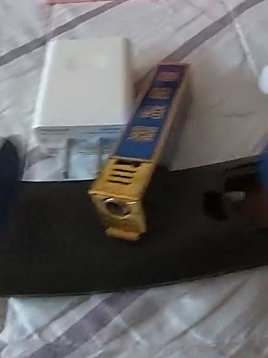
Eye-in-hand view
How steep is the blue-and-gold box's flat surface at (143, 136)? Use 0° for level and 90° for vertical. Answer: 13°.
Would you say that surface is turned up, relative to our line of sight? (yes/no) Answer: Yes.
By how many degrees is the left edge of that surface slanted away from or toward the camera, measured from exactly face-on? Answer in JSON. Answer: {"direction": "away", "degrees": 5}
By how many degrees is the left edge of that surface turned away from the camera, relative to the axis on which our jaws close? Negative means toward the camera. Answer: 4
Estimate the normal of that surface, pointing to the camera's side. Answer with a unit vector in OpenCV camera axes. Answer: [-0.07, -0.65, -0.75]
